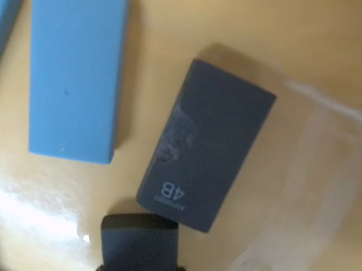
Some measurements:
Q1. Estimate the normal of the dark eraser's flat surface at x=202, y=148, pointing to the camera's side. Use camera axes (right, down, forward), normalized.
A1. [0.08, 0.24, -0.97]

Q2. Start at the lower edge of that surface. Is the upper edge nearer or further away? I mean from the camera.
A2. Nearer.

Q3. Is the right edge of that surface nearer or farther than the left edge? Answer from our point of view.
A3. Farther.

